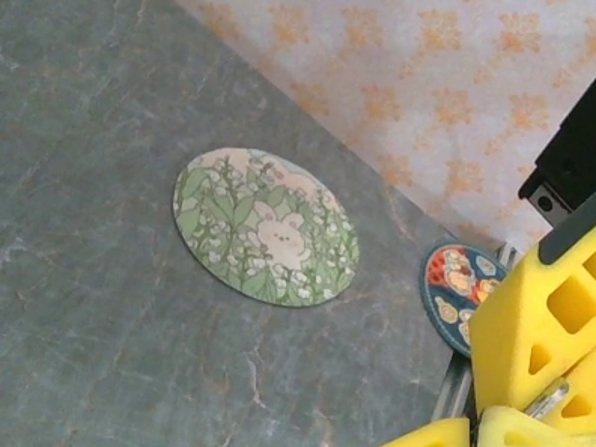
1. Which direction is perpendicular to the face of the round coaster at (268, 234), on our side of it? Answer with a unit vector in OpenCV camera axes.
[0.46, -0.57, -0.68]
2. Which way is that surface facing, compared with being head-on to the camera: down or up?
Up
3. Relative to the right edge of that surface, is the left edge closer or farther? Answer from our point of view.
Closer
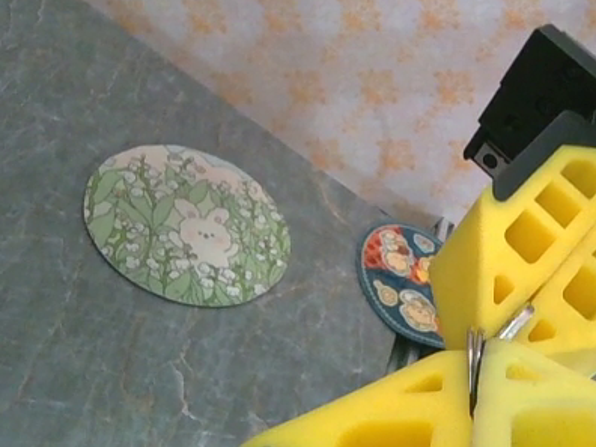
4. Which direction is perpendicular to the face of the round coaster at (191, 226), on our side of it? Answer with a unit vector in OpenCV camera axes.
[0.48, -0.60, -0.65]
